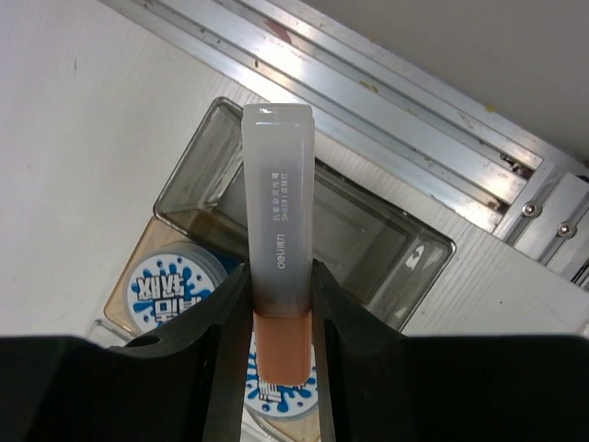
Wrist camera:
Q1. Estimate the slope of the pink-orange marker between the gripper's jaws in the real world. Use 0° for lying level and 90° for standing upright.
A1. 17 deg

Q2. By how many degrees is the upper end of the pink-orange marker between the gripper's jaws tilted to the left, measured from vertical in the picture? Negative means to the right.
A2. 1

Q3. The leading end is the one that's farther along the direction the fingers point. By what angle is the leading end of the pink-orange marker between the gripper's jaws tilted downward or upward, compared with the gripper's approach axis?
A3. upward by 64 deg

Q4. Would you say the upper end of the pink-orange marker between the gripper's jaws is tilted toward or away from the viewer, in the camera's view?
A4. toward the viewer

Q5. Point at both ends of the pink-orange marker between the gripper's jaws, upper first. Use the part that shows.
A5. column 279, row 104 and column 283, row 385

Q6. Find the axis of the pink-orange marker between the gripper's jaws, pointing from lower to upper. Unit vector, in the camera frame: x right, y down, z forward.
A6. (0.00, -0.91, -0.41)

